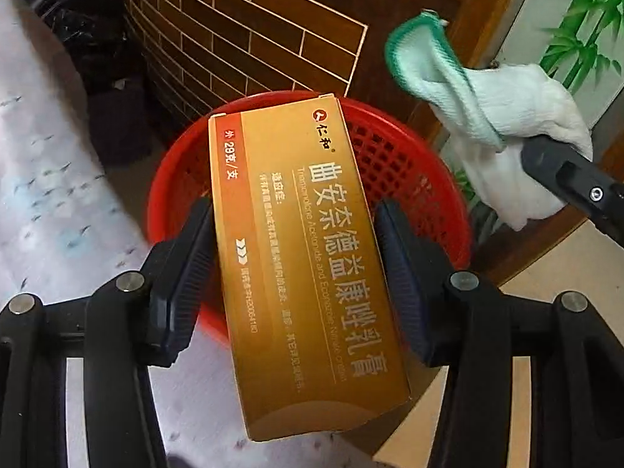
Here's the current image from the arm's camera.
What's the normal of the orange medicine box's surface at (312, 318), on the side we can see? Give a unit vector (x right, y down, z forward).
(0.06, -0.23, -0.97)
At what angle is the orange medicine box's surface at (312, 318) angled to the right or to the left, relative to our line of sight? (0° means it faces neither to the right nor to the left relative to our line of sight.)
4 deg right
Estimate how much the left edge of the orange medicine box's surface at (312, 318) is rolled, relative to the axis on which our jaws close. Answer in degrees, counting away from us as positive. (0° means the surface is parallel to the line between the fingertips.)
-1
